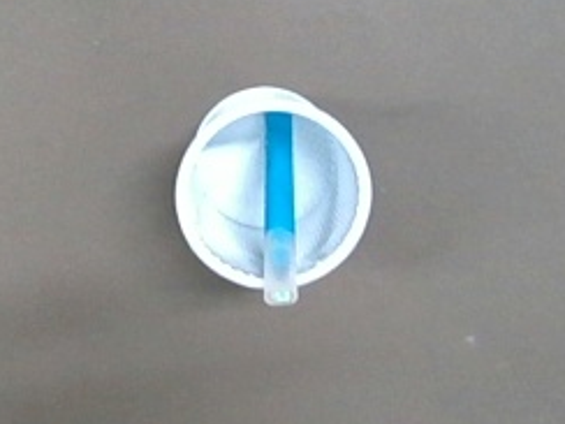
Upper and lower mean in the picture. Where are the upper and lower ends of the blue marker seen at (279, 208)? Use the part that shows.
(279, 112) and (280, 304)
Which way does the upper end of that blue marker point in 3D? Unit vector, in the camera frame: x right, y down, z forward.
(-0.01, -0.84, 0.55)
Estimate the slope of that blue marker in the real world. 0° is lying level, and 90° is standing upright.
45 degrees
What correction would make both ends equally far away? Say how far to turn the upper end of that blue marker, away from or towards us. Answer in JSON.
{"turn": "towards", "degrees": 34}
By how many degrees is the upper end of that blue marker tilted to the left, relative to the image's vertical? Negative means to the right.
0
